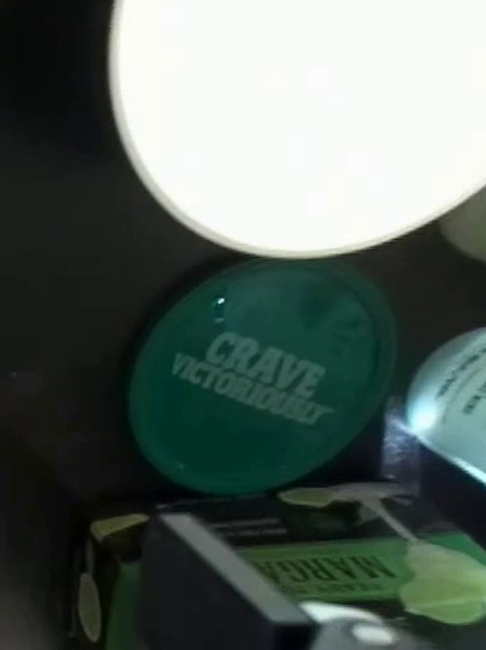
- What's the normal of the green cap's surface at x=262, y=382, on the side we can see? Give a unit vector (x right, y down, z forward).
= x=0.47, y=0.32, z=-0.82
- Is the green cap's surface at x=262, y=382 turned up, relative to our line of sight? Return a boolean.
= False
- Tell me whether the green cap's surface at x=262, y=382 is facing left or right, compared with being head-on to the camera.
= Right
